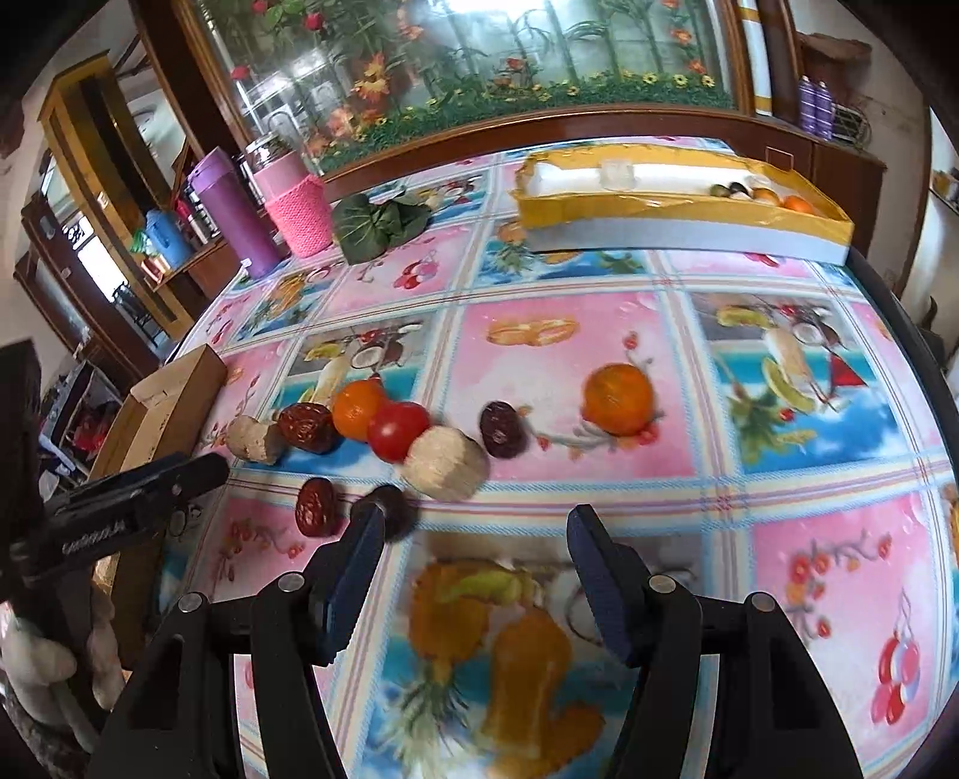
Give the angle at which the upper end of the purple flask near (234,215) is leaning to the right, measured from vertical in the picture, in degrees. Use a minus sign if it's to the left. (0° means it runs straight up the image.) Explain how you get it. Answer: Ends: upper (201,158); lower (270,271)
Result: -32
